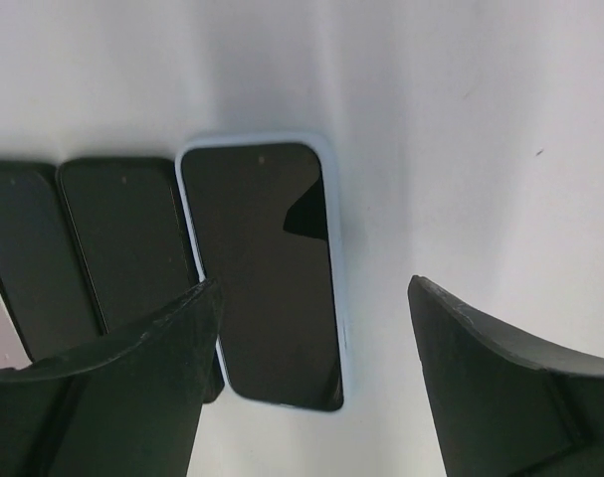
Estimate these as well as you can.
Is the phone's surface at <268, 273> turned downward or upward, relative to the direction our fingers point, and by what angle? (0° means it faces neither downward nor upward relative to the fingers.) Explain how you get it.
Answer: Normal (right, down, forward): (-0.33, 0.36, -0.87)
Fingers: (0.03, -0.77, 0.64)
Result: Up by 28°.
